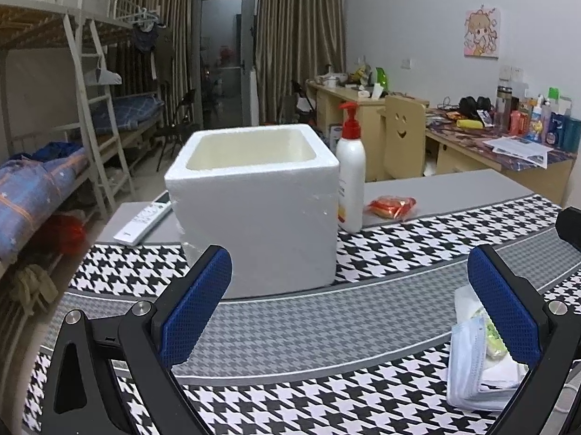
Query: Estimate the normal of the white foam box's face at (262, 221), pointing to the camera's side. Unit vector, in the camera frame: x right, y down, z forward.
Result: [0.14, 0.51, -0.85]
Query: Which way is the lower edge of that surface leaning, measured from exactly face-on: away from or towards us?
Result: Away
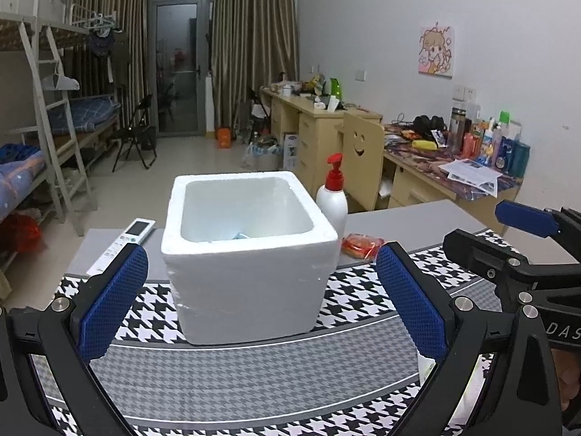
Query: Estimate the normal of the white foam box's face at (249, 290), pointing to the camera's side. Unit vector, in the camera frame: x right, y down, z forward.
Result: [0.28, 0.52, -0.81]
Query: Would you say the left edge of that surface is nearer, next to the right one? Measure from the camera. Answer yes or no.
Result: Yes
